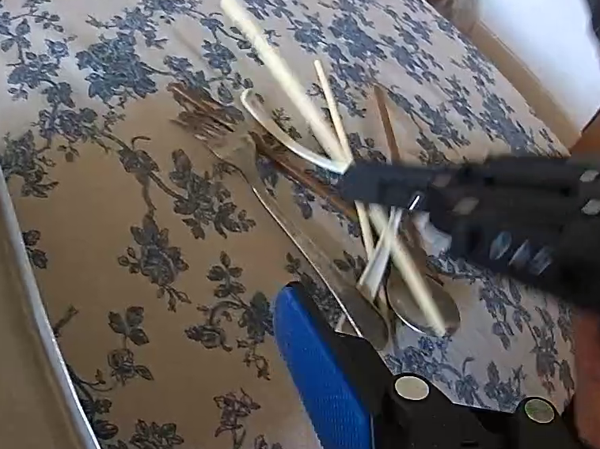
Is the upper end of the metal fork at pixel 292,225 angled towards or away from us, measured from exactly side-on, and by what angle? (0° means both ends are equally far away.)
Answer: 15° away.
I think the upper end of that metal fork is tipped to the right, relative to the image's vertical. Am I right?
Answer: No.
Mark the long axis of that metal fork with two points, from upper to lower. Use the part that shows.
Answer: 194,106 and 384,347
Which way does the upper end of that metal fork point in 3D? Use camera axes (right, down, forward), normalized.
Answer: [-0.61, -0.76, 0.23]
